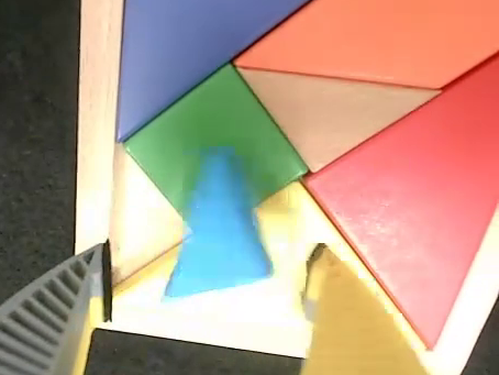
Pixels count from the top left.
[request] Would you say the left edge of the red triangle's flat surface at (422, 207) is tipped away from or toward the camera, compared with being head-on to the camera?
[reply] Toward.
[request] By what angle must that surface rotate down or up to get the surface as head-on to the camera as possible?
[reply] Turn it up by 28°.
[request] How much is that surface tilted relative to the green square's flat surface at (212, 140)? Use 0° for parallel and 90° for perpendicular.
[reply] 1°.
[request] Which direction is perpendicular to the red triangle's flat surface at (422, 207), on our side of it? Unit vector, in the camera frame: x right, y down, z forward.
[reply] (0.10, 0.40, -0.91)
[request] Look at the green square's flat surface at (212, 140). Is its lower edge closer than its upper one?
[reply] No.
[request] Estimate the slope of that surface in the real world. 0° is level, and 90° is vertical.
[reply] 1°.
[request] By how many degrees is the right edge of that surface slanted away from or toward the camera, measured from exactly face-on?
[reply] Away by 2°.
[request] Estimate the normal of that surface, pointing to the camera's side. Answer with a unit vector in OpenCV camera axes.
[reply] (0.09, 0.42, -0.91)
